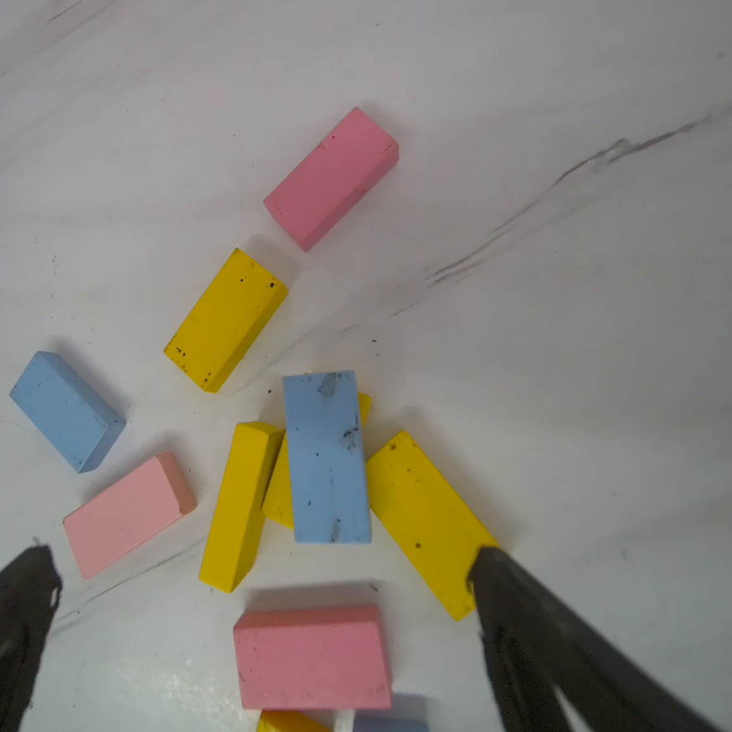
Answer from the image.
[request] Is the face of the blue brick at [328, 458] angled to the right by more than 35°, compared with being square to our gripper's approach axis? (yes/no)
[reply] No
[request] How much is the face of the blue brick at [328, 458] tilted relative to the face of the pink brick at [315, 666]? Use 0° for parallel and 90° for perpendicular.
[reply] 2°
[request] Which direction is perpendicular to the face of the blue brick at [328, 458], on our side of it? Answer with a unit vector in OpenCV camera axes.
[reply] x=-0.04, y=-0.10, z=-0.99
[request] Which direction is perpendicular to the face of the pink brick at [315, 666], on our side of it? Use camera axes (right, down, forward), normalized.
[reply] x=-0.03, y=-0.06, z=-1.00
